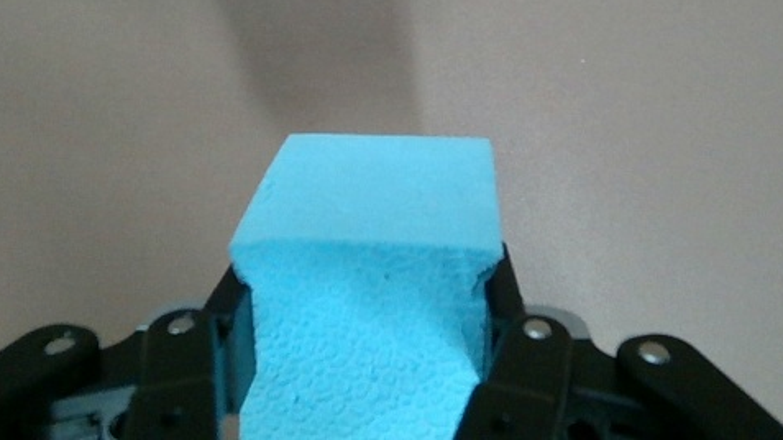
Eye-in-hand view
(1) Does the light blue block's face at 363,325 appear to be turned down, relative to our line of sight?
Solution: yep
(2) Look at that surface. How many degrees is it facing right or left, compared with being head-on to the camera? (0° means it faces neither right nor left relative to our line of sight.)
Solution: 4° left
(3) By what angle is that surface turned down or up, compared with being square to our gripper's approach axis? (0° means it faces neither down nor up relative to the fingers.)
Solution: 1° down
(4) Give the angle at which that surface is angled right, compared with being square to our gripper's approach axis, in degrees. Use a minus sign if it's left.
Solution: 1
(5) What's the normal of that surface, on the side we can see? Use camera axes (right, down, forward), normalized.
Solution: x=-0.02, y=0.36, z=-0.93
